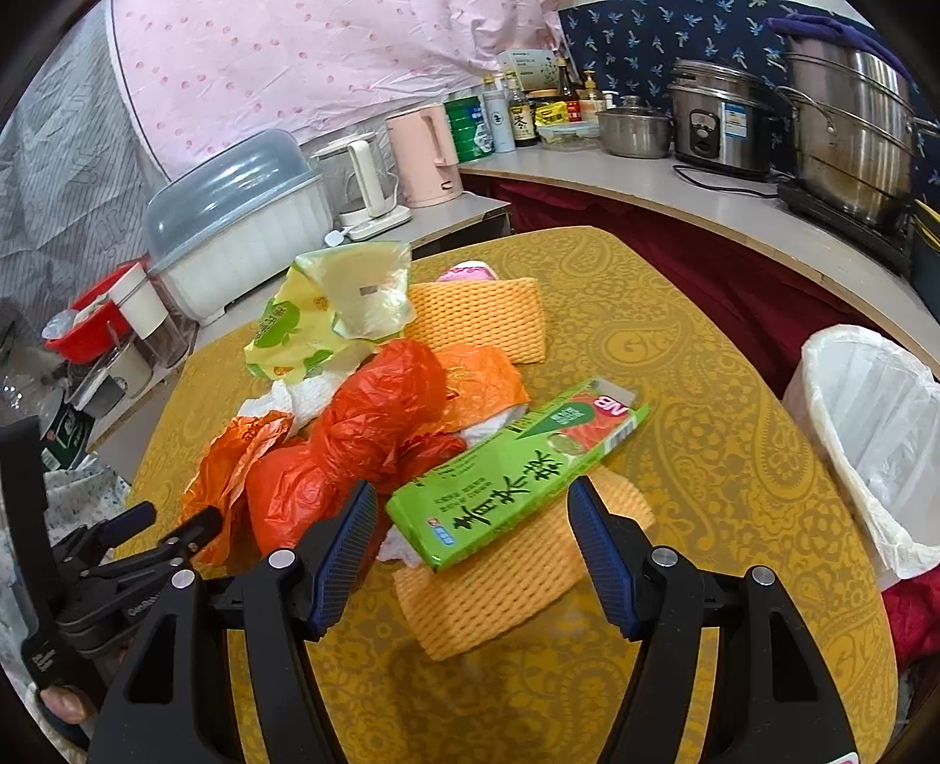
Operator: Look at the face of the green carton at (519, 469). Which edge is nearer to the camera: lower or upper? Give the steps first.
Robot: Normal (right, down, forward): (-0.15, -0.83, -0.53)
Result: The lower edge
